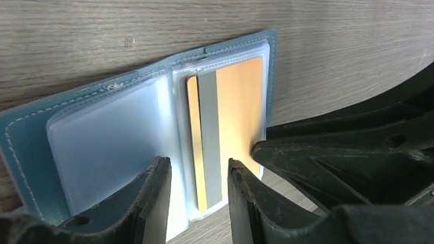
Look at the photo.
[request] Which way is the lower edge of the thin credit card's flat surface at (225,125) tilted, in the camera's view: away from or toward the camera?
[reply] Away
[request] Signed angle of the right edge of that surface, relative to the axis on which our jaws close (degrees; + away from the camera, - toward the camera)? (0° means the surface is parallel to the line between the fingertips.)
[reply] 39
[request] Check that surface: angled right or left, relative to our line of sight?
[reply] Right
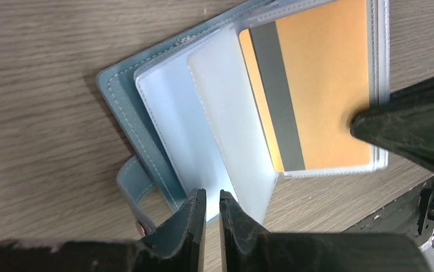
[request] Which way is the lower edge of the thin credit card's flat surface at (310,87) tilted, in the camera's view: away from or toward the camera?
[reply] Away
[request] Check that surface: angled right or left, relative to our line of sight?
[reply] Left
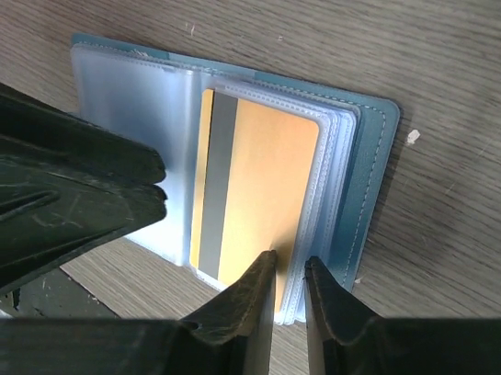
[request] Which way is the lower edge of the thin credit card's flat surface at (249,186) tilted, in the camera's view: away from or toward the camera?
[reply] Away
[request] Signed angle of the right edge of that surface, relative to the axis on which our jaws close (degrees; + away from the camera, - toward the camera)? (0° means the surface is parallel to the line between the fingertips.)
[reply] -31
